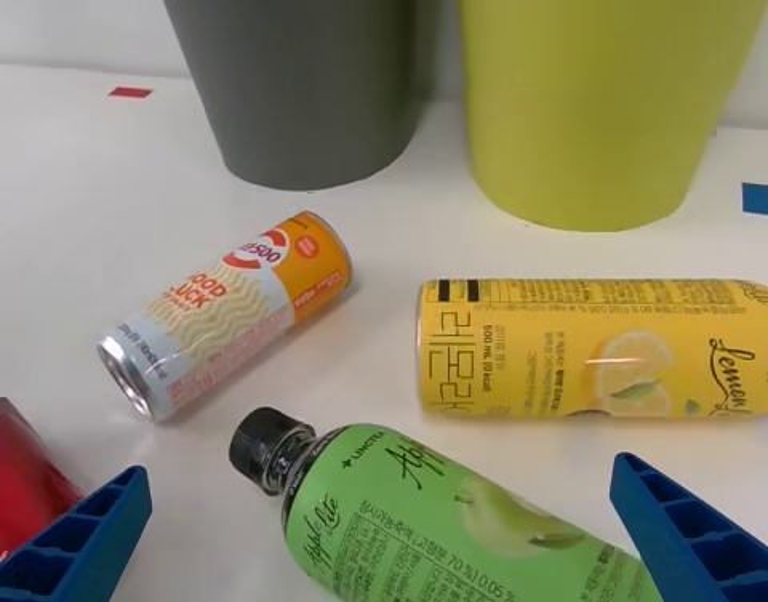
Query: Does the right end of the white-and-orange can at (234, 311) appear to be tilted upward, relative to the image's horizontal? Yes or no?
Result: Yes.
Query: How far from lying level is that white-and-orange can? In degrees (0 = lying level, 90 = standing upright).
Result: 1°.
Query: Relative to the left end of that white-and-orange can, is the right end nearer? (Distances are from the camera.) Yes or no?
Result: No.
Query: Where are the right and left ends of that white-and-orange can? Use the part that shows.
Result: (339, 240) and (121, 389)
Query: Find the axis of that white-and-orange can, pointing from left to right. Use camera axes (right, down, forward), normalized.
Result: x=0.68, y=-0.54, z=0.50
